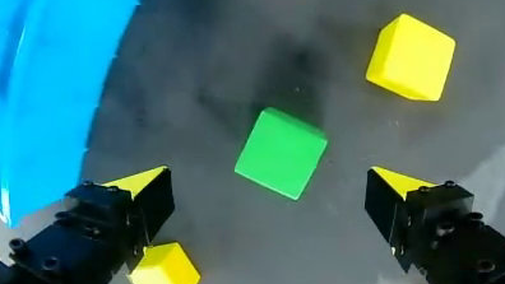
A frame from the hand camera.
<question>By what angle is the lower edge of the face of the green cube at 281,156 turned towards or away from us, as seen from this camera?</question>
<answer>Away by 14 degrees.</answer>
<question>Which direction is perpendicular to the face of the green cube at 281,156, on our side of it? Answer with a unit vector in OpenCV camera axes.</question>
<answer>(-0.17, 0.18, -0.97)</answer>
